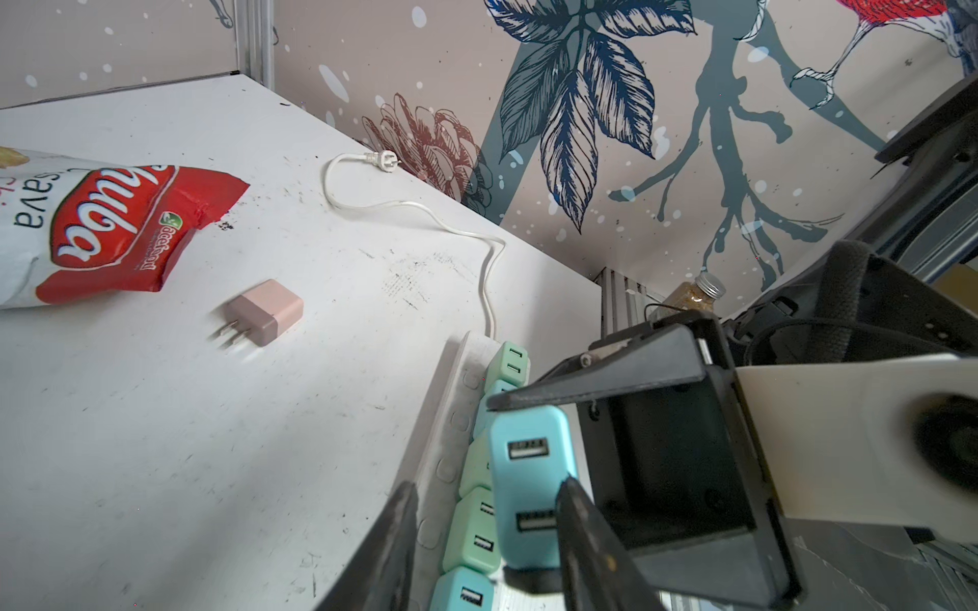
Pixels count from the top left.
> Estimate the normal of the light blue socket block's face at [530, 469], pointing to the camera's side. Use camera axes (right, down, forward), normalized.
[-0.19, -0.25, -0.95]
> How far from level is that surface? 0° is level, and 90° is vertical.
45°
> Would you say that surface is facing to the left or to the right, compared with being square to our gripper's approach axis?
to the left
